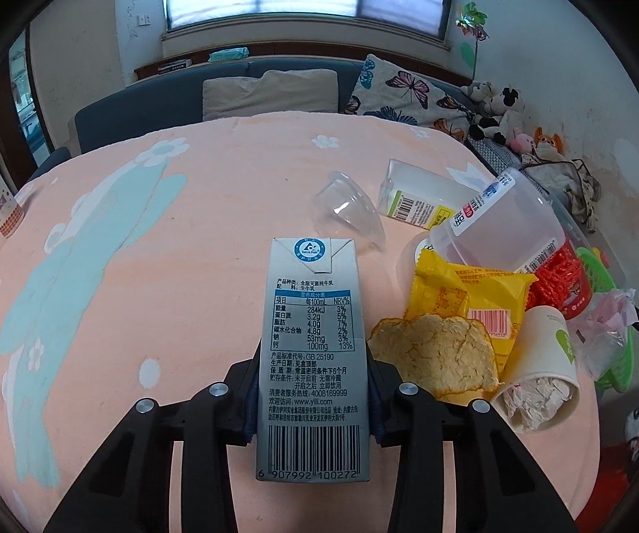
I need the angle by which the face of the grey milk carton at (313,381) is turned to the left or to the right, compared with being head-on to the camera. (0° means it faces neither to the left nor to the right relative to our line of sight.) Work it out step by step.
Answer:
Normal (right, down, forward): x=0.02, y=-0.60, z=-0.80
Result: 0 deg
